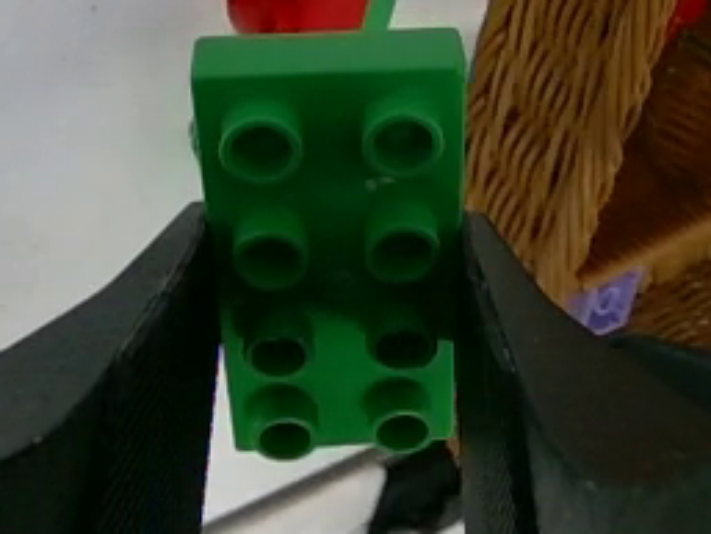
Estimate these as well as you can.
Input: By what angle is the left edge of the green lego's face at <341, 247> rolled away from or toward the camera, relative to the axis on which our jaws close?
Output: 4° toward
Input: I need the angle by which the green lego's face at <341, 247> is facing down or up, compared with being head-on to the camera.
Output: 38° down
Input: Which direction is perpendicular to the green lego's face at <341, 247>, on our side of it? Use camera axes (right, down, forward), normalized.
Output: [0.03, 0.63, -0.78]
